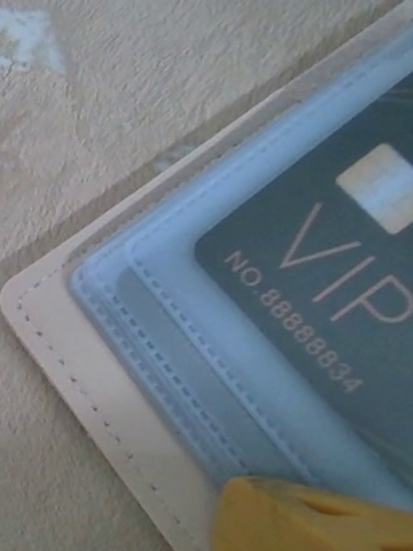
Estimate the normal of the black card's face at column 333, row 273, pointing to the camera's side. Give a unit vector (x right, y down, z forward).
(0.22, -0.16, -0.96)
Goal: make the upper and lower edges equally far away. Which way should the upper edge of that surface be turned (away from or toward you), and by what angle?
turn it toward me by 10°
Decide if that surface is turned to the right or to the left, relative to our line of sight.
right
